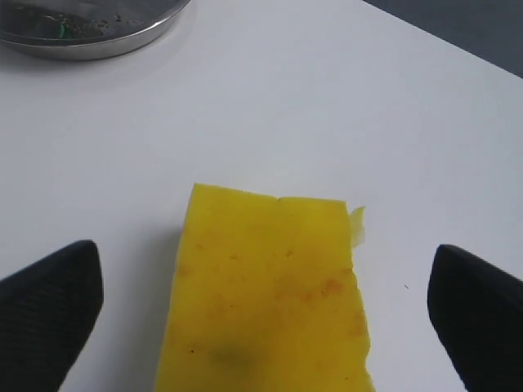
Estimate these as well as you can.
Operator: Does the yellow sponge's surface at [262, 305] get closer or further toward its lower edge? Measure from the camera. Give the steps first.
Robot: Normal (right, down, forward): x=0.13, y=-0.48, z=-0.87
Result: closer
